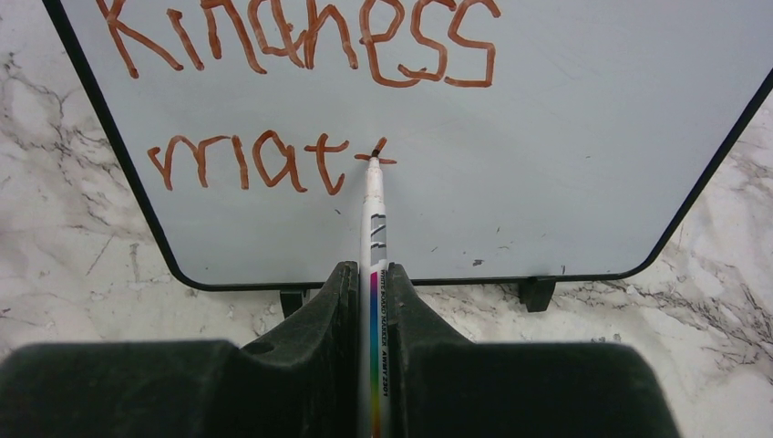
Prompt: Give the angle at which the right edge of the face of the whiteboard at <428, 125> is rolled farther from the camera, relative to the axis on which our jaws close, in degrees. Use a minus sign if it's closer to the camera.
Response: 3

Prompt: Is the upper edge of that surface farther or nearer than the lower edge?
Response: nearer

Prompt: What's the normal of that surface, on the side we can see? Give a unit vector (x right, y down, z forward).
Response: x=0.05, y=0.66, z=-0.75

